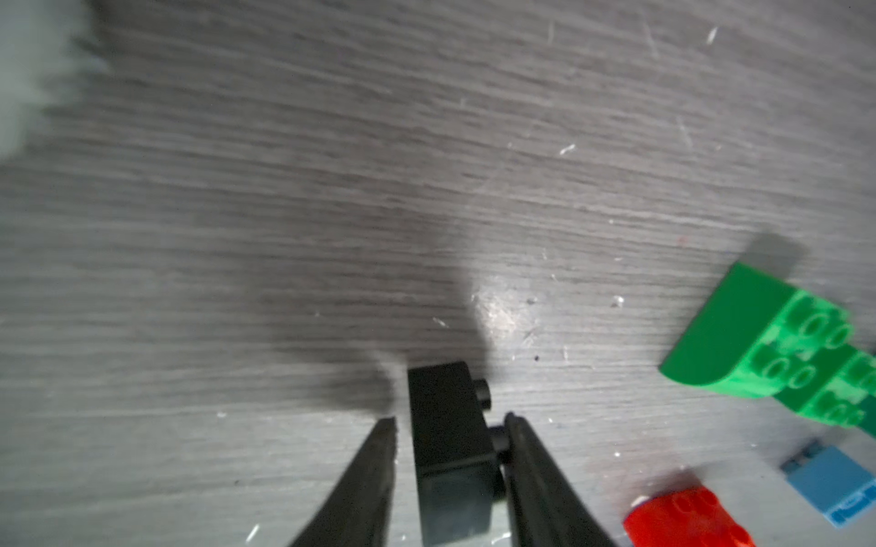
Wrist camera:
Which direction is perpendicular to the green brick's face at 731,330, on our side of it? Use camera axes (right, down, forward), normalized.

[-0.91, -0.25, -0.33]

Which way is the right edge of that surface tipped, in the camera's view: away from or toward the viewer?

toward the viewer

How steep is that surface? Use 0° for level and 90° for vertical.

89 degrees

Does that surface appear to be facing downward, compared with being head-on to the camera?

no

